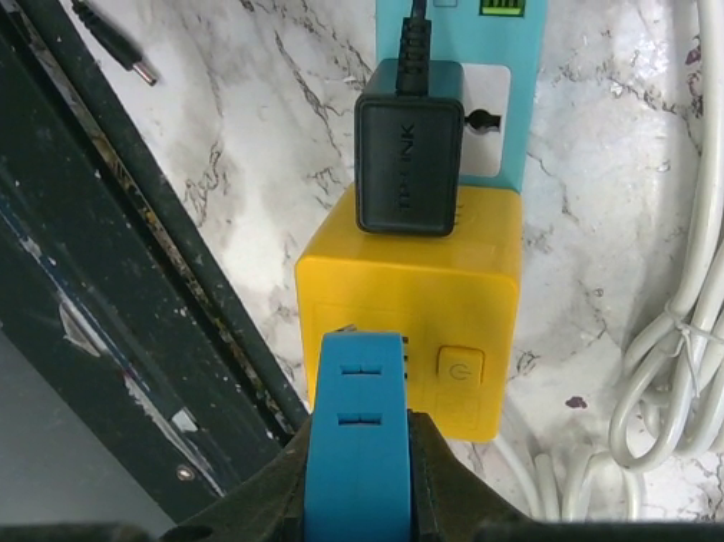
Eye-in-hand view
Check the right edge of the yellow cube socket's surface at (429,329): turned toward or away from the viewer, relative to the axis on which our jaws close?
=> Toward the viewer.
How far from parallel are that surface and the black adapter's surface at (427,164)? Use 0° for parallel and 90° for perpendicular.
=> 3 degrees.
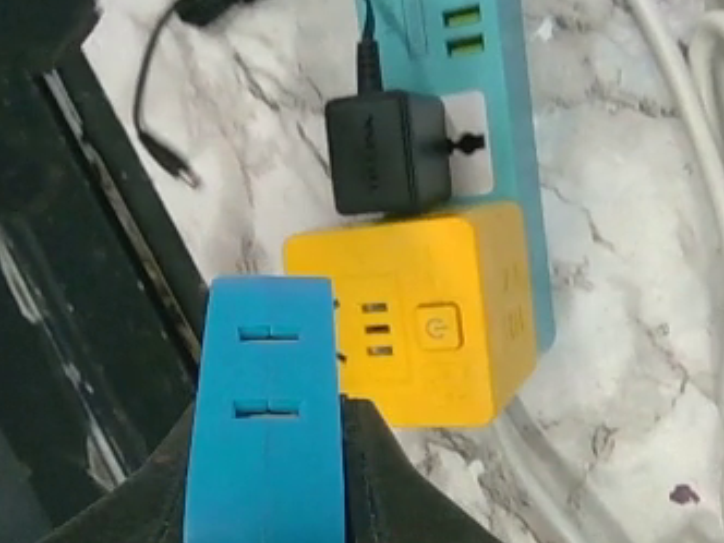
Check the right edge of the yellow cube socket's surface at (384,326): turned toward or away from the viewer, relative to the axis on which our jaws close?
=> Toward the viewer.
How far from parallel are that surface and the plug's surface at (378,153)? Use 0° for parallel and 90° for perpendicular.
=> 2 degrees.
